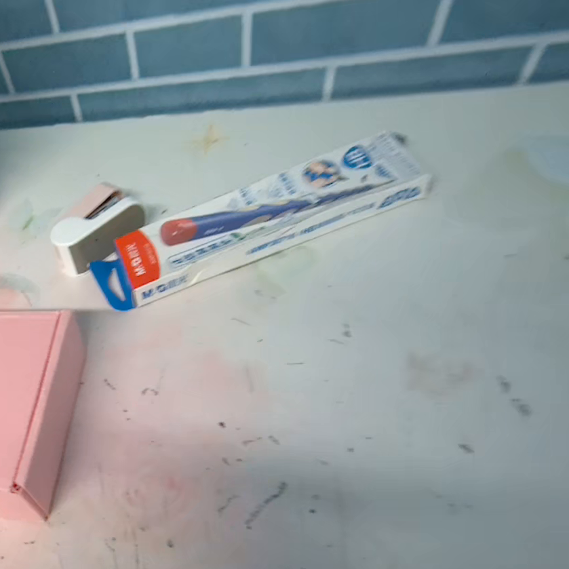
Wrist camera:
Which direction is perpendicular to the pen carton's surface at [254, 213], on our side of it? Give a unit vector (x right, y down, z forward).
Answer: [0.10, -0.64, -0.76]
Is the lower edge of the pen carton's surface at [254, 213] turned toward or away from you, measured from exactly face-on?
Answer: Toward.
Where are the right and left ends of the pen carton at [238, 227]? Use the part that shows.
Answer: [427, 152] and [95, 284]
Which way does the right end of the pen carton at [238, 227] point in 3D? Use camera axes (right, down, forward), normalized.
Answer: [0.89, -0.29, 0.36]
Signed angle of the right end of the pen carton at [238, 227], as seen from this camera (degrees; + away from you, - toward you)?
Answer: 20
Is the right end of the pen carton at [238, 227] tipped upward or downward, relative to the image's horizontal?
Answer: Up.
